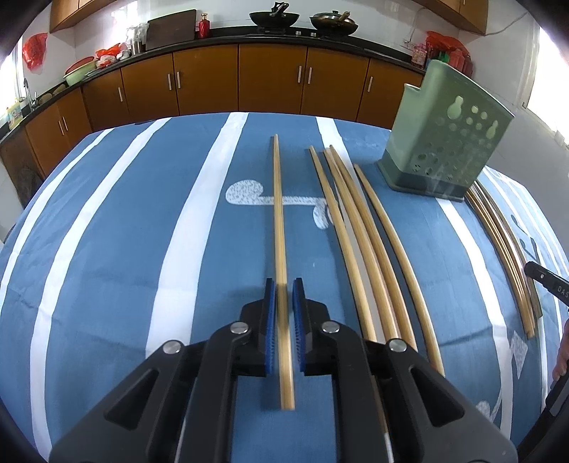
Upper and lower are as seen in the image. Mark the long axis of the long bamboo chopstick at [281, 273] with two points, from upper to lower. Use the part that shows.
[275, 134] and [287, 410]
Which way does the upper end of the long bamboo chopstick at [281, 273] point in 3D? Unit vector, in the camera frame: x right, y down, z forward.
[-0.04, -0.77, 0.63]
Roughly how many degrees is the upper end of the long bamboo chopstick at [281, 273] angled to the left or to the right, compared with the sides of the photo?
2 degrees to the left
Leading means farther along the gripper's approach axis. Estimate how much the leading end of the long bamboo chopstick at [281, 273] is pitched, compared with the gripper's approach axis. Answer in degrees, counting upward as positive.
36
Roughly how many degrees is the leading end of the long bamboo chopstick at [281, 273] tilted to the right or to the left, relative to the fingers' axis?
3 degrees to the left
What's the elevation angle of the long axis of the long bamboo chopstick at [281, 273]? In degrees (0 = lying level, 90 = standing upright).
1 degree
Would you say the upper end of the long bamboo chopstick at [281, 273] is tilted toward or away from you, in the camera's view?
away from me
